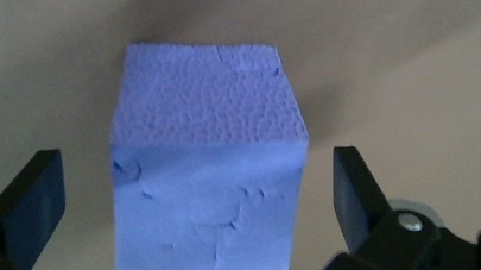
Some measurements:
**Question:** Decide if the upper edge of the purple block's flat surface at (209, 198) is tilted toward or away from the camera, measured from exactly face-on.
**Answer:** Toward

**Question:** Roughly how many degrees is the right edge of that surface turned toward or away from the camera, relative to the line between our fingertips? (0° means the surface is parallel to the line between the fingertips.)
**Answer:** Away by 3 degrees

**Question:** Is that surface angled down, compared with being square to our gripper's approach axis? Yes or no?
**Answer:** Yes

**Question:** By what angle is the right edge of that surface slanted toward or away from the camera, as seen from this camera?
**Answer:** Away by 3 degrees

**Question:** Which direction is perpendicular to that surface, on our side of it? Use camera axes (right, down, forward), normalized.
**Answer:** x=0.09, y=0.59, z=-0.80

